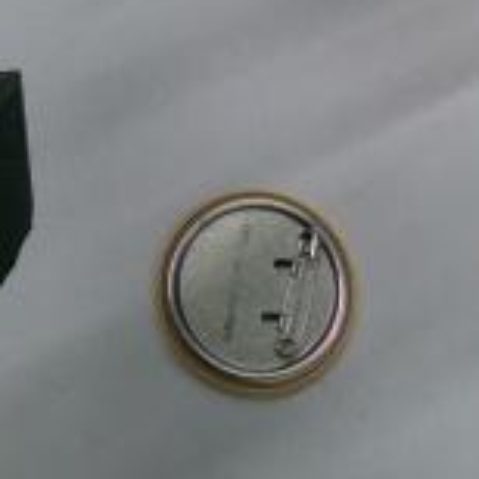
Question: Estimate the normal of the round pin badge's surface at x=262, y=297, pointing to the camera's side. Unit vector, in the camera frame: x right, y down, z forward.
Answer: [0.08, -0.21, -0.98]

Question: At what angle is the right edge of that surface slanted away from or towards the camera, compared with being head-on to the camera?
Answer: 6° away

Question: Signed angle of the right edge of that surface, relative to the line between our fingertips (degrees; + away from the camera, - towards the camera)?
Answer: 4

